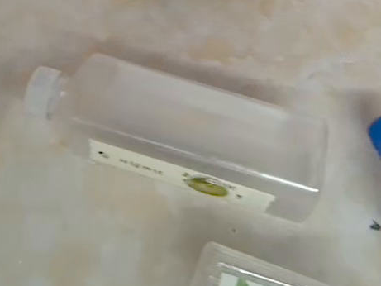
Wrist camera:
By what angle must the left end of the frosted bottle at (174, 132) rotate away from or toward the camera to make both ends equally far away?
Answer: turn it toward the camera by 5 degrees
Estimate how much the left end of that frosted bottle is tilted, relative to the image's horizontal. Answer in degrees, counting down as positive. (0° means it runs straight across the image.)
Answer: -19
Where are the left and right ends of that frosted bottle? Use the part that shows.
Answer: (29, 83) and (321, 182)
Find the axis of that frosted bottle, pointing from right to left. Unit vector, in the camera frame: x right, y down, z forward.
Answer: [-0.95, -0.30, 0.05]
